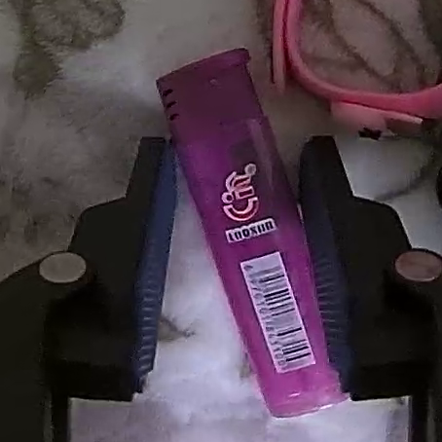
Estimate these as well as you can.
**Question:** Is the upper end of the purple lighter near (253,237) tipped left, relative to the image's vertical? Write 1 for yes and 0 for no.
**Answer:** 1

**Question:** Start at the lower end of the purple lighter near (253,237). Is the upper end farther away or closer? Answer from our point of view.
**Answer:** Closer.

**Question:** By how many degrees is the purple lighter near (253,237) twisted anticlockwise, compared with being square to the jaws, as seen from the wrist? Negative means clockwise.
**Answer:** 20

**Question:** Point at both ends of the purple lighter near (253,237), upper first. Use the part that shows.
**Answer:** (197,59) and (311,411)

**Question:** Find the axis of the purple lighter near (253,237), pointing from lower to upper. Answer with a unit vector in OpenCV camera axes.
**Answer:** (-0.29, -0.95, -0.14)

